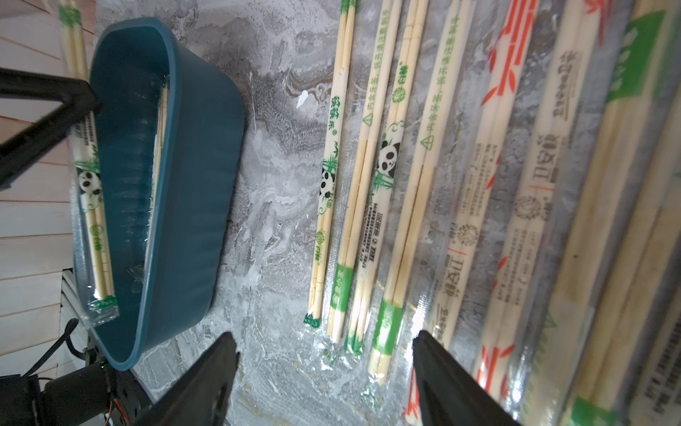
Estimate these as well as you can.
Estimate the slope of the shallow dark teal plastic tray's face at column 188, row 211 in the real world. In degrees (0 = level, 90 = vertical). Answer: 78 degrees
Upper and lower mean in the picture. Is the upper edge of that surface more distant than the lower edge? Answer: no
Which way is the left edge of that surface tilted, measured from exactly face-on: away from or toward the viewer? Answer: toward the viewer
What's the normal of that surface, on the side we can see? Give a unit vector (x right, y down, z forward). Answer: (0.91, 0.29, -0.28)
